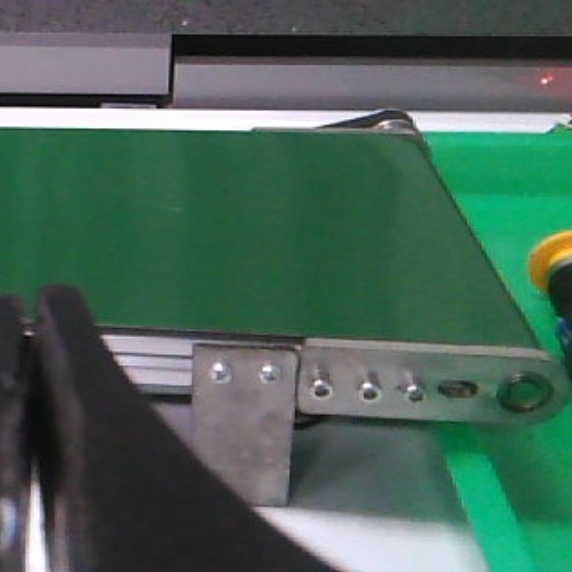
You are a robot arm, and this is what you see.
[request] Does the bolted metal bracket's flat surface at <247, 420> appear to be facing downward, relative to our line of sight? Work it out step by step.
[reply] Normal (right, down, forward): x=0.08, y=0.58, z=-0.81
Result: Yes
